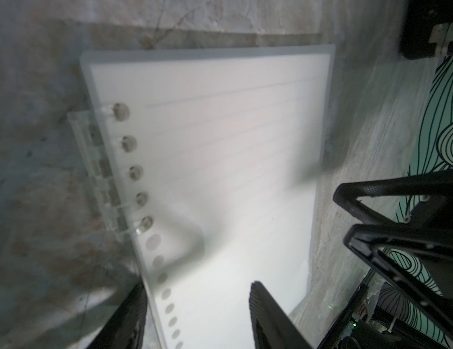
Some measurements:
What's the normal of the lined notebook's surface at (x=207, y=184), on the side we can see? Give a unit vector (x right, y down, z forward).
x=0.63, y=0.26, z=-0.73
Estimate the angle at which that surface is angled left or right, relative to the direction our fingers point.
32° right
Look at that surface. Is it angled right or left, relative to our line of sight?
Right
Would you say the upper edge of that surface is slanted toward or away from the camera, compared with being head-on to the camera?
Toward the camera
